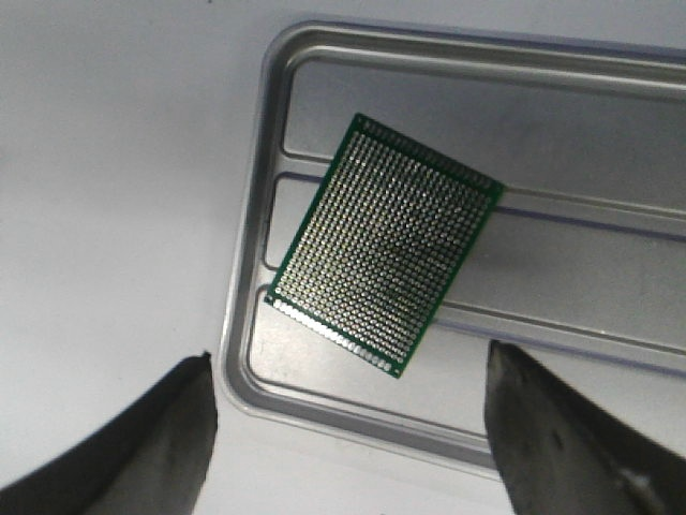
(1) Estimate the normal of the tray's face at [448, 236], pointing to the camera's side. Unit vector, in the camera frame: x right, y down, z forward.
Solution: [-0.20, 0.07, -0.98]
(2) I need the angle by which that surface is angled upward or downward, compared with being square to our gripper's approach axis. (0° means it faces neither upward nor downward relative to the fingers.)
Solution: 18° up
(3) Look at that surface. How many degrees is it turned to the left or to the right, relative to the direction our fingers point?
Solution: 11° left
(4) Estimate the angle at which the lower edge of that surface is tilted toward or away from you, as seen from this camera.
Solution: 2° away
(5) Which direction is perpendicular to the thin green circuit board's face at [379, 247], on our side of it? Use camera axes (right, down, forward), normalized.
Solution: [-0.20, 0.07, -0.98]
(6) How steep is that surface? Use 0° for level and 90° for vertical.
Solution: 1°
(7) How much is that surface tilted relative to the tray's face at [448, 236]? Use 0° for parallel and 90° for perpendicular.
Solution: 0°
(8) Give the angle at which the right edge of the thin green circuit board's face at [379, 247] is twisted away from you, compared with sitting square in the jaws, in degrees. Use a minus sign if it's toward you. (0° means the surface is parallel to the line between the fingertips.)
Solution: -11
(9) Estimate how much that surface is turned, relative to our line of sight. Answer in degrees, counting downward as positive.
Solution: 3
